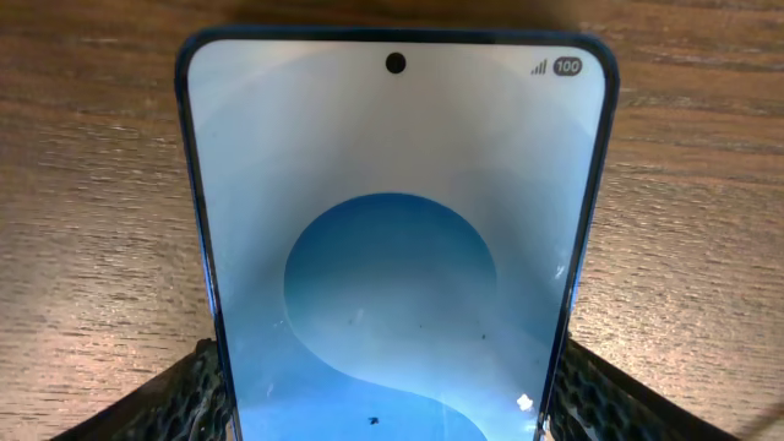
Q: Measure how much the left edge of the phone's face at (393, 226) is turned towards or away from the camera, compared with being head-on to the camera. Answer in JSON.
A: {"direction": "none", "degrees": 0}
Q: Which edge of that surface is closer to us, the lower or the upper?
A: Upper
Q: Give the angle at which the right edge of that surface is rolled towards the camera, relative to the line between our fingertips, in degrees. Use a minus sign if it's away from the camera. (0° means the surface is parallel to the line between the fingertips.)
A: 0
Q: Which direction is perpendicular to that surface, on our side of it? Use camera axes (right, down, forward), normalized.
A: [0.00, 0.36, -0.93]
